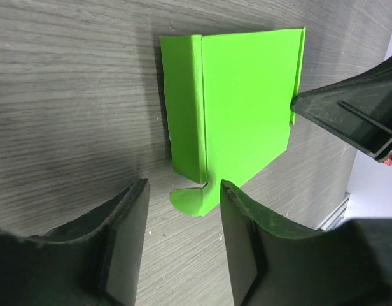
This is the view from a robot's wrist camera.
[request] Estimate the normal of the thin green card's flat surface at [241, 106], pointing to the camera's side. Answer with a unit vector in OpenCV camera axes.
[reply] [0.75, 0.25, -0.61]
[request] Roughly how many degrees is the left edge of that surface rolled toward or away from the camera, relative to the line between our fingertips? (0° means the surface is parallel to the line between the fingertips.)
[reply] 47 degrees toward the camera
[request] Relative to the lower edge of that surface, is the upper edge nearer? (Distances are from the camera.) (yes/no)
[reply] Yes
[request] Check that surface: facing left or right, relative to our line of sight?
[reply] Right
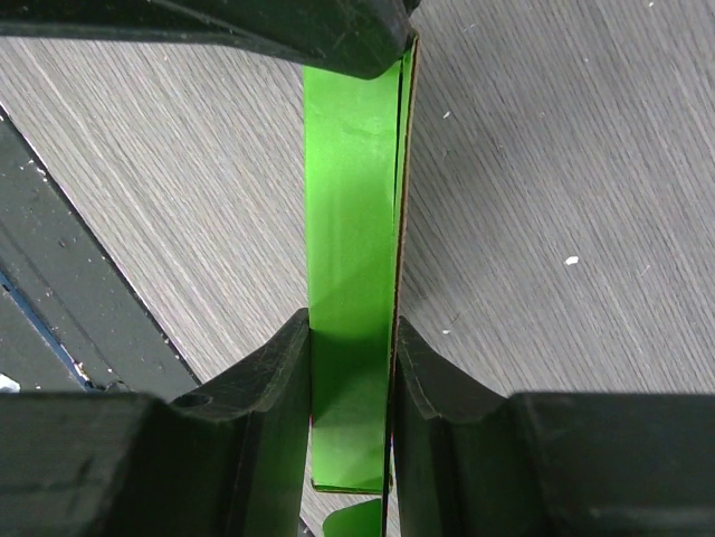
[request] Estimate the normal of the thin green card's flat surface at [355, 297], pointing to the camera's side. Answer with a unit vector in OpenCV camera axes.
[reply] [-0.14, 0.31, -0.94]
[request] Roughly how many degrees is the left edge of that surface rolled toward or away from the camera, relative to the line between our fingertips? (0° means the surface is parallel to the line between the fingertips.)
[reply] 8 degrees away from the camera
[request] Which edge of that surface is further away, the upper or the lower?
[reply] The lower edge
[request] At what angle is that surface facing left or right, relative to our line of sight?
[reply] 9 degrees left
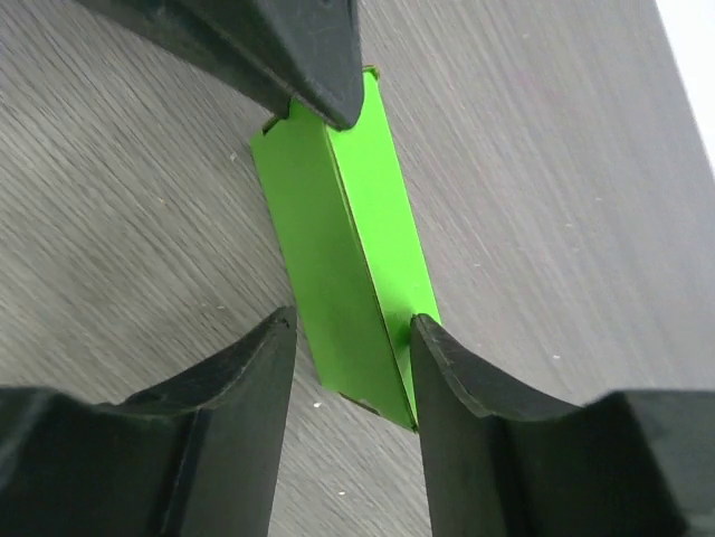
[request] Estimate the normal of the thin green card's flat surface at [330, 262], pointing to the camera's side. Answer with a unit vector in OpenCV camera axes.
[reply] [-0.84, 0.30, -0.46]
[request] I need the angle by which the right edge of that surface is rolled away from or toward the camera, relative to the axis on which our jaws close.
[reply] 56 degrees toward the camera
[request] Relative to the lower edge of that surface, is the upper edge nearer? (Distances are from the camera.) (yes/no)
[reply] Yes
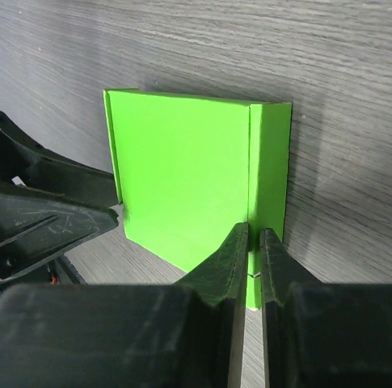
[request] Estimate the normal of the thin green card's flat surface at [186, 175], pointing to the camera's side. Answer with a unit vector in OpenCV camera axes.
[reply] [-0.77, 0.28, -0.57]
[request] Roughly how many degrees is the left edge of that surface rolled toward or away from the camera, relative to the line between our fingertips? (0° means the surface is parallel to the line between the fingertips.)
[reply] 40 degrees away from the camera
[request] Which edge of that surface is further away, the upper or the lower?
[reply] The lower edge
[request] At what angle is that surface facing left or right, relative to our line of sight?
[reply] 54 degrees left
